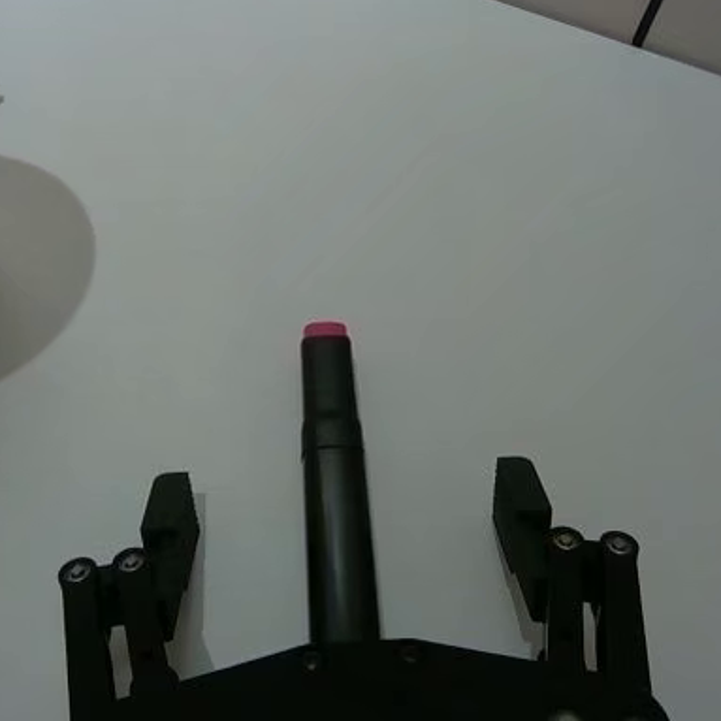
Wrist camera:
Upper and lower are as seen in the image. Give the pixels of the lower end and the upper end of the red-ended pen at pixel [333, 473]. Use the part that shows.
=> [348, 641] and [320, 322]
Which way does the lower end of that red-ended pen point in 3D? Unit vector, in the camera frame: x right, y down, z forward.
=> (0.10, 0.87, -0.47)
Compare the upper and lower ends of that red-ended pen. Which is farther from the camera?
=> Upper.
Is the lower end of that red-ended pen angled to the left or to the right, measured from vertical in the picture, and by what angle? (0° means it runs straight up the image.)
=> 5° right.
